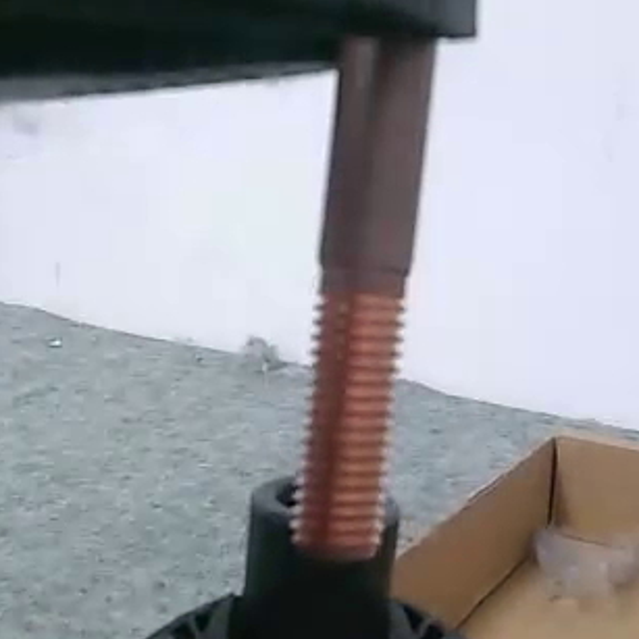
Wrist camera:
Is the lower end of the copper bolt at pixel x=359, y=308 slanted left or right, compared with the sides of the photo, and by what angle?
7 degrees left
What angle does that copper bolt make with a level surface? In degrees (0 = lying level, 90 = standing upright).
83 degrees
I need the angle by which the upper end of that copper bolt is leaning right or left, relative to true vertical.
7 degrees right
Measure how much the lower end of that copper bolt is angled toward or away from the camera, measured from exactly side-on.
14 degrees away
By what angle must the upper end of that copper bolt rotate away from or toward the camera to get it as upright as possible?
turn it 1 degree toward the camera
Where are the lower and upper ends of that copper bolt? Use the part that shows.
x=328, y=558 and x=393, y=38
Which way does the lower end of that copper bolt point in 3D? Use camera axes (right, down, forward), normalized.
(-0.11, 0.97, 0.24)
